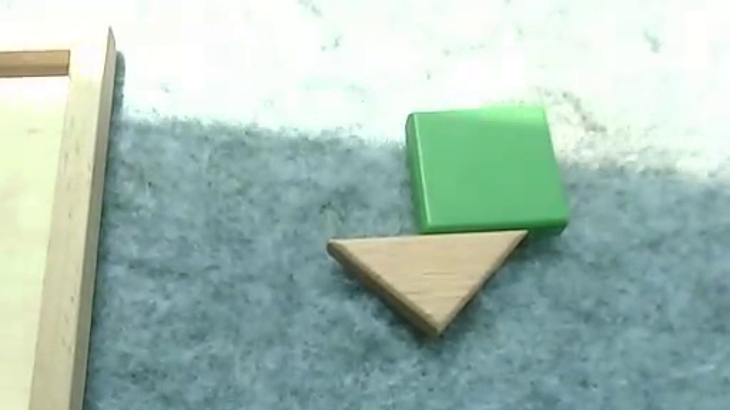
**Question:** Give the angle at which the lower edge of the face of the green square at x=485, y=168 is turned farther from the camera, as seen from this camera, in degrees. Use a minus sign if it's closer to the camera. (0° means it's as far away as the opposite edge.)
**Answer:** -32

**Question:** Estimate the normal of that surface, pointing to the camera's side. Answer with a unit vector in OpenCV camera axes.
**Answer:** [0.07, -0.48, -0.87]

